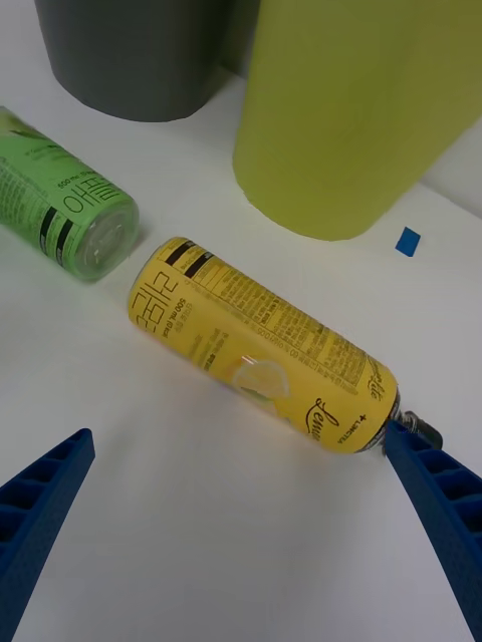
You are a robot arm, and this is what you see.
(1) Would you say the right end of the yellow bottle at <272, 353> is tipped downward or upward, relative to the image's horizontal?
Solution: Downward
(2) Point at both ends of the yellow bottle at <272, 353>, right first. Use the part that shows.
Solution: <412, 444> and <143, 269>
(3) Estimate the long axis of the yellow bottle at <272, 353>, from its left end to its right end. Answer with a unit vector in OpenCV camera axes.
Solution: x=0.84, y=0.55, z=-0.04
